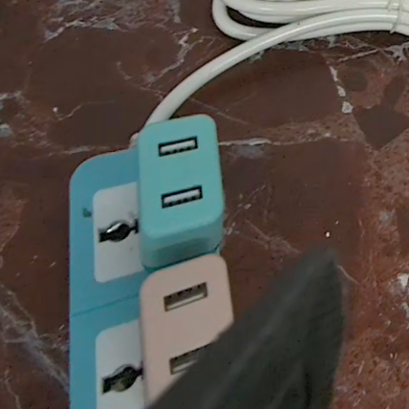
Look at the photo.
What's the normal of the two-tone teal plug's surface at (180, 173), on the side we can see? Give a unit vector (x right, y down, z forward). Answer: x=-0.03, y=-0.32, z=-0.95
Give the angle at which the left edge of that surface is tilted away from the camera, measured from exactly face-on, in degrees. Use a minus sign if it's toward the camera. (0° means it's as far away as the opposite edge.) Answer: 4
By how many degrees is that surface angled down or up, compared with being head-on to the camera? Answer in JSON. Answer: {"direction": "up", "degrees": 21}
